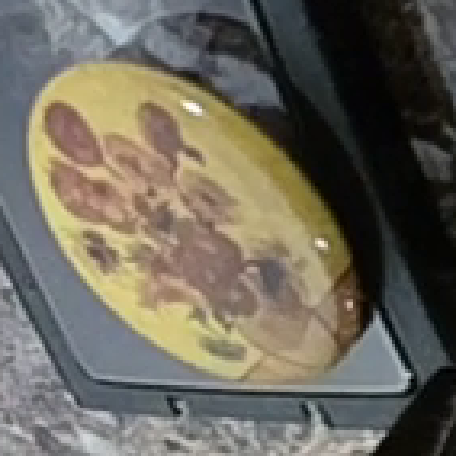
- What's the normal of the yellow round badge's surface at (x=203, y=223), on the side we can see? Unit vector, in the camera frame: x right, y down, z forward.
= x=-0.52, y=0.58, z=-0.62
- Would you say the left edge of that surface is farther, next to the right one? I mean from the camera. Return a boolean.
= true
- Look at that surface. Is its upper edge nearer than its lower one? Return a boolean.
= true
